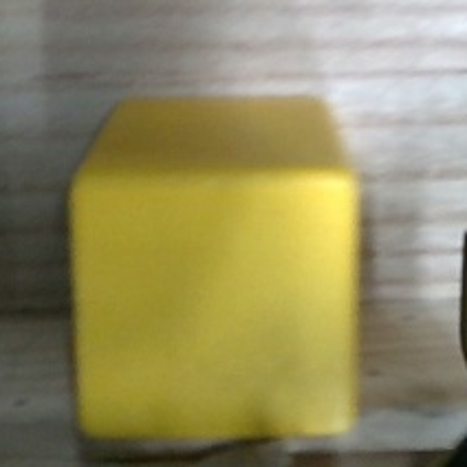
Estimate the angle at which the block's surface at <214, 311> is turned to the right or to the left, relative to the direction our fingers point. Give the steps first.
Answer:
Normal (right, down, forward): (-0.04, 0.35, -0.94)
Fingers: (0.04, -0.43, 0.90)
Result: 0°
